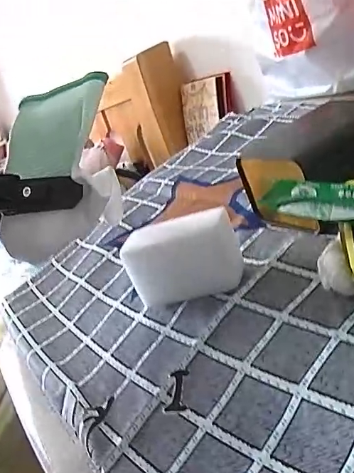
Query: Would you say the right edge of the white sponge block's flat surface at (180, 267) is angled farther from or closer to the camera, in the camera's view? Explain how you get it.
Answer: Normal (right, down, forward): [-0.23, 0.56, -0.79]
Result: Closer to the camera
